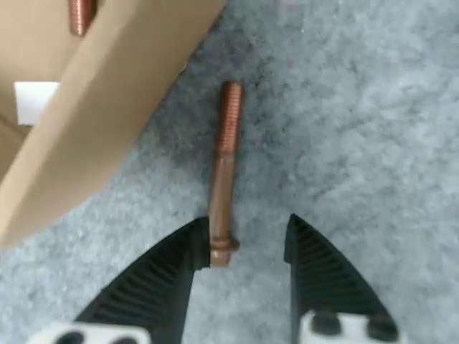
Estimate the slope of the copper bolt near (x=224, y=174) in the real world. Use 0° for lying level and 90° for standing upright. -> 4 deg
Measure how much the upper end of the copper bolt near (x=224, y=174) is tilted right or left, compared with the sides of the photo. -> Right by 5 deg
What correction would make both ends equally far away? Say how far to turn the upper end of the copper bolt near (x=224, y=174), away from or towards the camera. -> Turn it away from the camera by 9 deg
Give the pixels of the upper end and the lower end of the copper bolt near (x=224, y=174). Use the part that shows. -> (x=232, y=81) and (x=216, y=266)
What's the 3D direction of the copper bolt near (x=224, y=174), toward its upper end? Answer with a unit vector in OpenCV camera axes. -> (0.09, -0.99, -0.14)
